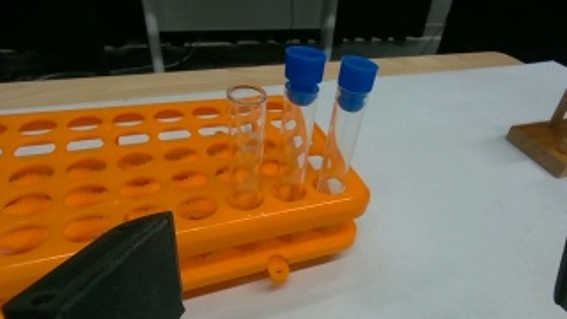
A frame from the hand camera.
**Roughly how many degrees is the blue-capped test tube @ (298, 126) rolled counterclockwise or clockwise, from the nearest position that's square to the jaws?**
10 degrees clockwise

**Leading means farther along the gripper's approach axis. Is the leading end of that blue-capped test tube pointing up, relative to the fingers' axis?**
no

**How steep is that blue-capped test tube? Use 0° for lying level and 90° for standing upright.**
88 degrees

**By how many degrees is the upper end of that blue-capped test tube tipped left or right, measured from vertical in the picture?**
7 degrees right

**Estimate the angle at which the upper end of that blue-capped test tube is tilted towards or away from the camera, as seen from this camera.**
32 degrees towards the camera

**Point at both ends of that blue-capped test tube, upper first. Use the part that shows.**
(307, 46) and (289, 200)

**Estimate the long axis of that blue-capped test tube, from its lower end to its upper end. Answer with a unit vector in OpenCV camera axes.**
[0.08, -0.81, -0.58]

